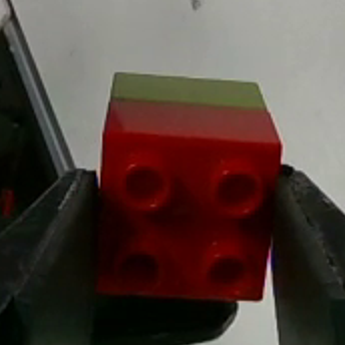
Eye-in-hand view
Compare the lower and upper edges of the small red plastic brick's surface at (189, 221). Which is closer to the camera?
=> the upper edge
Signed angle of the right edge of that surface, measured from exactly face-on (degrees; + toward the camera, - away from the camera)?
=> -3
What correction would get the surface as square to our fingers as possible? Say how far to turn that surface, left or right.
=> turn it left by 4°
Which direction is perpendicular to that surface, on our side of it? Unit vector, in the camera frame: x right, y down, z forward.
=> [0.03, 0.31, -0.95]
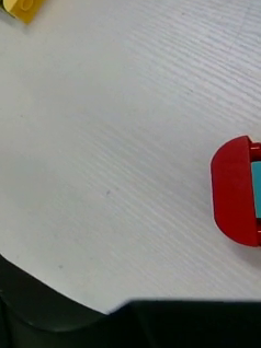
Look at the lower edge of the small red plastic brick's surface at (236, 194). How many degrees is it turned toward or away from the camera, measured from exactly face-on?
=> toward the camera by 8°
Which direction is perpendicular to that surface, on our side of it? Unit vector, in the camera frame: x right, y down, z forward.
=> [-0.36, -0.16, -0.92]
